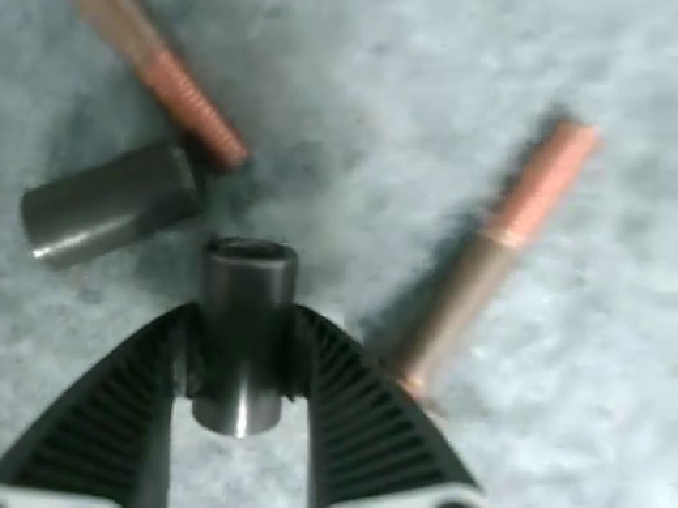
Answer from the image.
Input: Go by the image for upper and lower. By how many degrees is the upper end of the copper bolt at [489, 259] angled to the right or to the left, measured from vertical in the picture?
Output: 35° right
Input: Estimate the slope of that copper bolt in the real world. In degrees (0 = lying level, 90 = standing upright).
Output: 1°
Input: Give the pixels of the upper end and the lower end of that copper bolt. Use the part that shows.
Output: [585, 123] and [401, 385]
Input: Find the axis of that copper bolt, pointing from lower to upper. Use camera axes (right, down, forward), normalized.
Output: x=0.55, y=-0.83, z=-0.10
